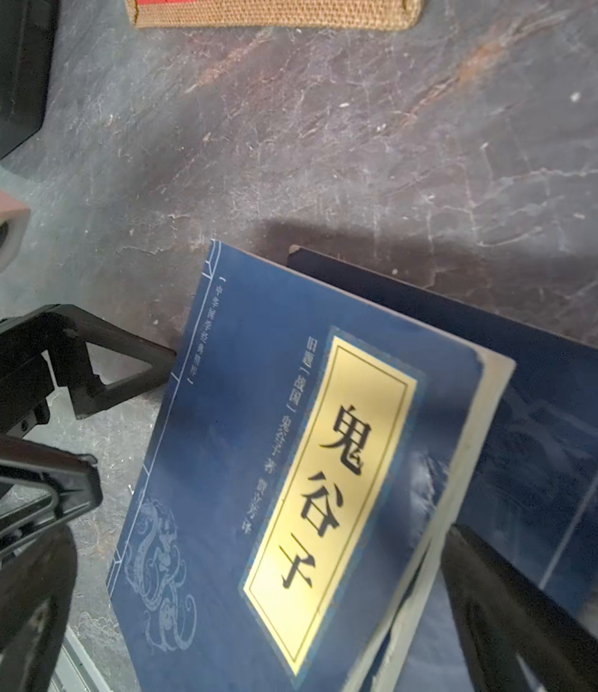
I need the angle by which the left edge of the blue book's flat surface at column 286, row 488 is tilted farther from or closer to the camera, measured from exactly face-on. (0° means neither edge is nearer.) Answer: Farther by 42°.
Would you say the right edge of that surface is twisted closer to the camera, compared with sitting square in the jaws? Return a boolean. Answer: True
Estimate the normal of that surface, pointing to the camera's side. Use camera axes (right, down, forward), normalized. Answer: x=-0.63, y=-0.09, z=-0.77
